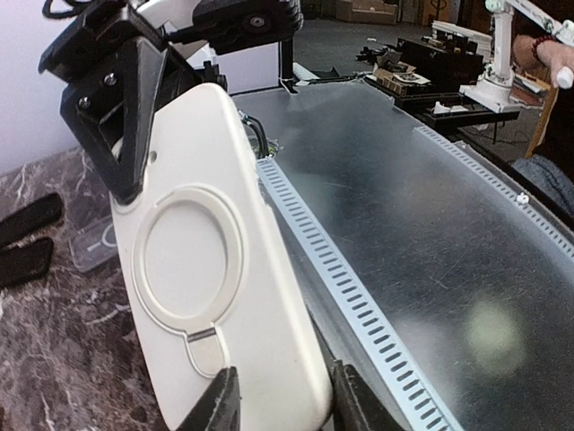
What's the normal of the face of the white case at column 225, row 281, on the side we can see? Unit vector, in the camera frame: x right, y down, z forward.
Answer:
(-0.36, -0.20, -0.91)
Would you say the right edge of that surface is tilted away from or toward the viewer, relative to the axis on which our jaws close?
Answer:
toward
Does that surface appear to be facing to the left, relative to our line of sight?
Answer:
yes
